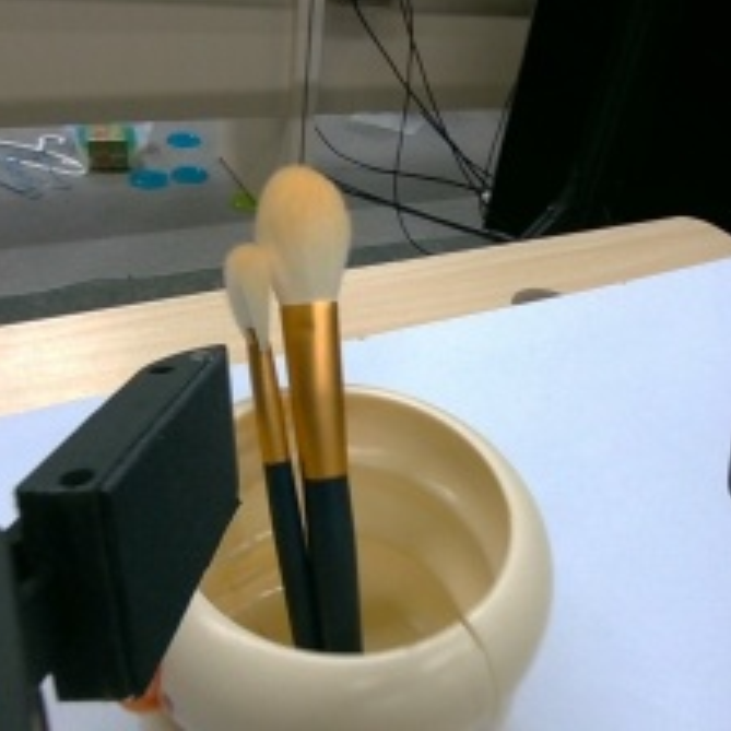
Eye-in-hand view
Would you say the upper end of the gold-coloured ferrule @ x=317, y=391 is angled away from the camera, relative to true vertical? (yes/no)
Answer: yes
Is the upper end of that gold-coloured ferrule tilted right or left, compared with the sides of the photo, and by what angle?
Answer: left by 5 degrees
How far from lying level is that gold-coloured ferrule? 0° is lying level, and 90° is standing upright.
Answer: 50 degrees
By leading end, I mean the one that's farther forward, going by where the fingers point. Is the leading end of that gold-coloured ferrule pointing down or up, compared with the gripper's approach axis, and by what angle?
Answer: up by 70 degrees
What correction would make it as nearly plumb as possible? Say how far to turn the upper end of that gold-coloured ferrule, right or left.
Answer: turn it right by 11 degrees
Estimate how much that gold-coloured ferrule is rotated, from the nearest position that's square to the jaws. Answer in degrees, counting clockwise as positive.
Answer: -5
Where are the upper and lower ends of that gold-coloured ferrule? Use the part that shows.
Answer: x=310, y=304 and x=324, y=478
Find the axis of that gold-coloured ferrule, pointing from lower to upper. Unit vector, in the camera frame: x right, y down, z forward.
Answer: [-0.09, -1.00, 0.02]
